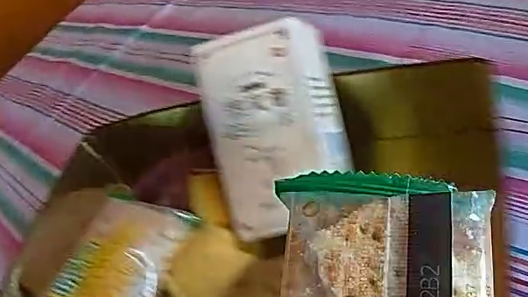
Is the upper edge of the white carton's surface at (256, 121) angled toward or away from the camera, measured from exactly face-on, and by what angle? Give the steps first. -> Normal (right, down, forward): (-0.26, 0.13, -0.96)
Result: Toward by 5°.
